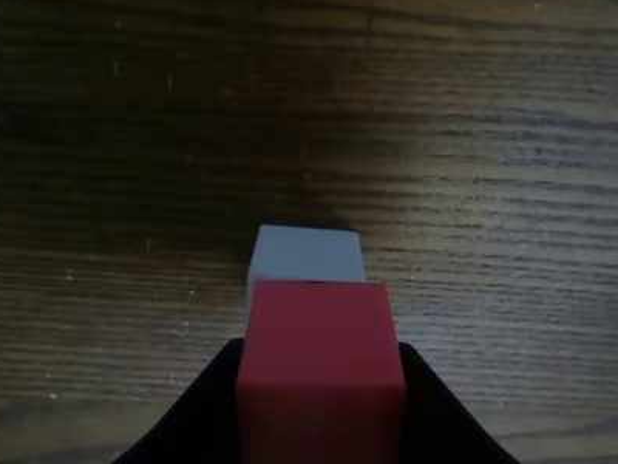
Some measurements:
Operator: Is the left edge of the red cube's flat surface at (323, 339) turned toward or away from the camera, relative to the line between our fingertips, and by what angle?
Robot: 3 degrees toward
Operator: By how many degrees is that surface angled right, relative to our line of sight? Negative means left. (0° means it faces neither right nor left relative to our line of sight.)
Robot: 4
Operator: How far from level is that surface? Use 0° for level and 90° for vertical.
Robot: 82 degrees
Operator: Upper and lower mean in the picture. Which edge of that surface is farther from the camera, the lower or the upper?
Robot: Upper
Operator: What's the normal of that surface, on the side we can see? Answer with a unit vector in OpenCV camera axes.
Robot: x=0.03, y=-0.86, z=-0.52
